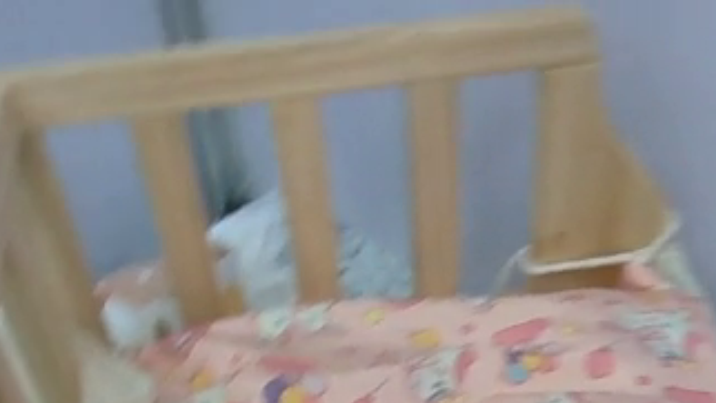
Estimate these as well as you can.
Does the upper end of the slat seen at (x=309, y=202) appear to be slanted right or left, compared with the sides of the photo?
left

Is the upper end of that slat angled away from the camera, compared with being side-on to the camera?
no

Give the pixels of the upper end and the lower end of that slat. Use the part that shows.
(x=294, y=98) and (x=323, y=300)

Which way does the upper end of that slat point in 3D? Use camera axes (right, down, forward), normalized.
(-0.08, -0.88, -0.47)

